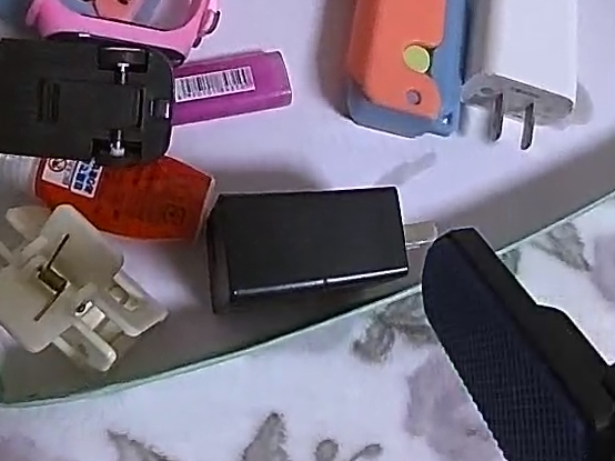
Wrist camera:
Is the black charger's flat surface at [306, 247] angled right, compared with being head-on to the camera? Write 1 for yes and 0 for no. 1
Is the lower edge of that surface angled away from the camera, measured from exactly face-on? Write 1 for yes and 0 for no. 0
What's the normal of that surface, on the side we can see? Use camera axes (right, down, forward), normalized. x=0.22, y=-0.25, z=-0.94
